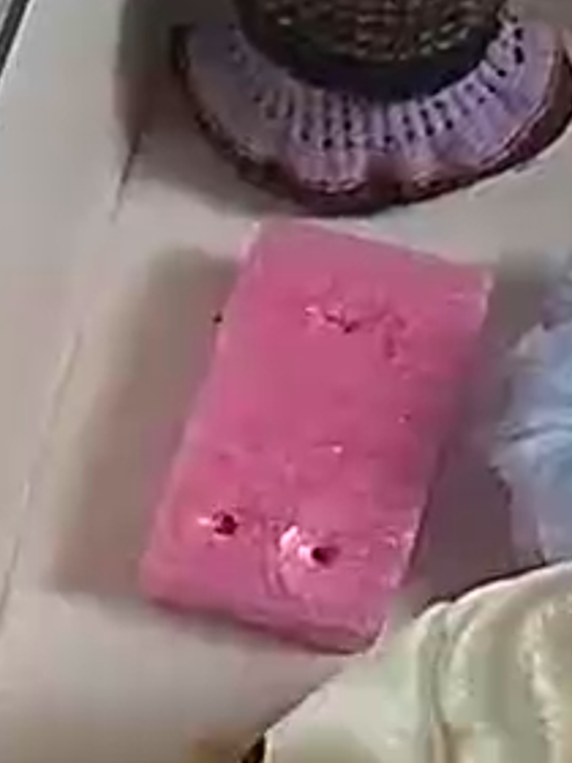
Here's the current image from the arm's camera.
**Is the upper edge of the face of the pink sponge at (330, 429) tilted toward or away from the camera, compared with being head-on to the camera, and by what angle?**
away from the camera by 19°

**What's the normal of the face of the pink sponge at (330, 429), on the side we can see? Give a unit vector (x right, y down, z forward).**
[0.01, -0.35, -0.94]

